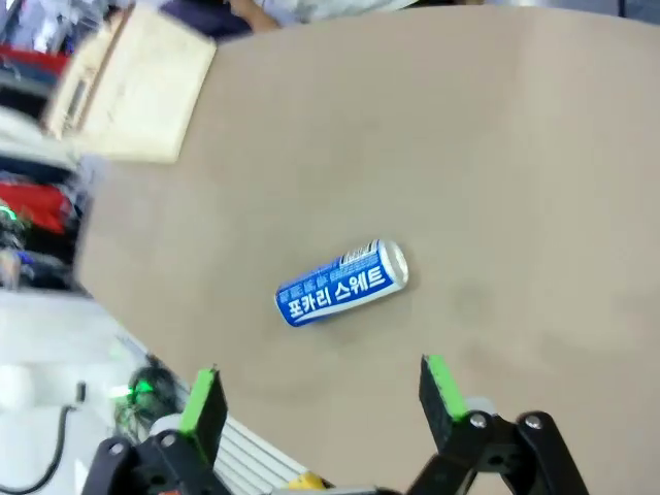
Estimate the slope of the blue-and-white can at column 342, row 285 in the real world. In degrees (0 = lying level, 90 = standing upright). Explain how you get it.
Ends: left column 279, row 312; right column 404, row 257
Axis, right to left (right, down, forward): x=-0.79, y=0.40, z=0.47
Up: x=-0.53, y=-0.15, z=-0.83
Result: 2 deg.
